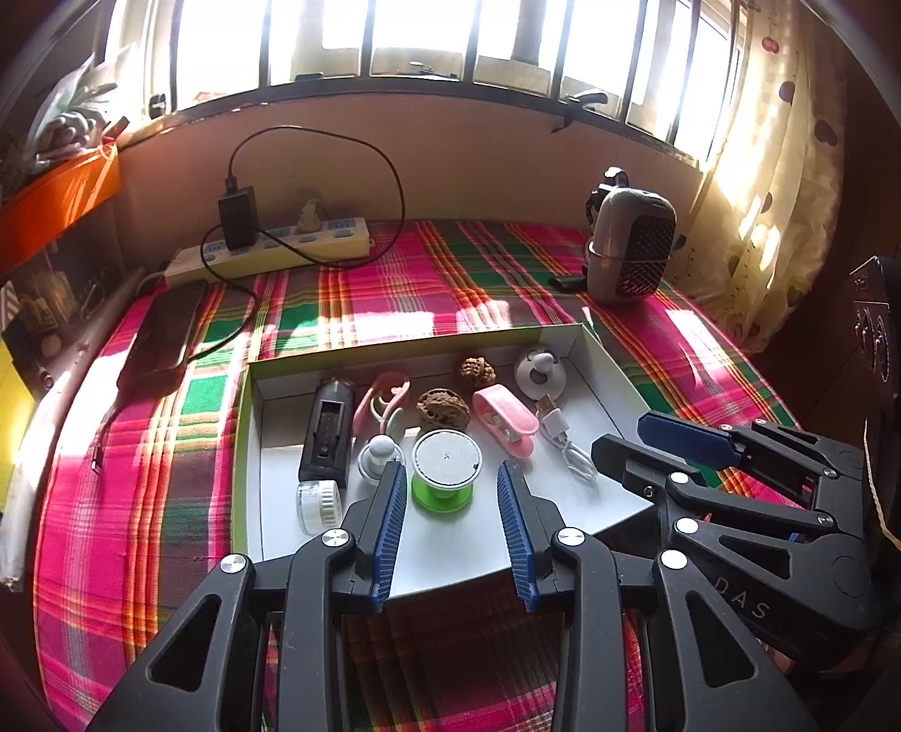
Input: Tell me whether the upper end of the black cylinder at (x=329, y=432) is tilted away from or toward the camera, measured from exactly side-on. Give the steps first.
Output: Ends: upper (x=337, y=378); lower (x=322, y=486)
Axis, lower to upper (right, down, forward): x=-0.07, y=-0.74, z=0.67
Result: away
